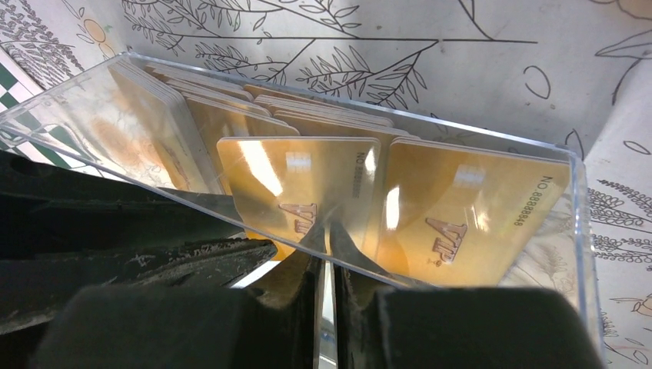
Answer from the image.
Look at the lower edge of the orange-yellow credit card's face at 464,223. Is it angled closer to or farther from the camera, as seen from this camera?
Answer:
Farther from the camera
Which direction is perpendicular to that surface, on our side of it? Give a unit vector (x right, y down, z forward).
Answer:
[-0.27, 0.53, -0.80]
